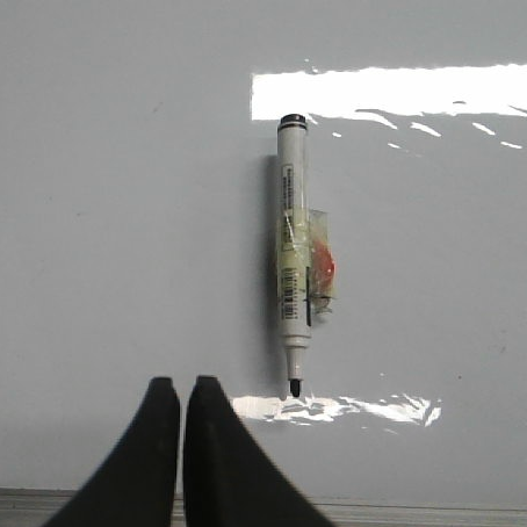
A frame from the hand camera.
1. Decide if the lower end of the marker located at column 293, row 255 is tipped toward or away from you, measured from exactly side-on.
Toward me.
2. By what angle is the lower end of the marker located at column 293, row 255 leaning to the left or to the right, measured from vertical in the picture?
2 degrees to the right.
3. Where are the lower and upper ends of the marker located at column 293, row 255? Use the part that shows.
column 298, row 396 and column 289, row 114
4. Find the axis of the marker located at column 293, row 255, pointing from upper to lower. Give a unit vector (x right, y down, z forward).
(0.02, 0.97, -0.24)
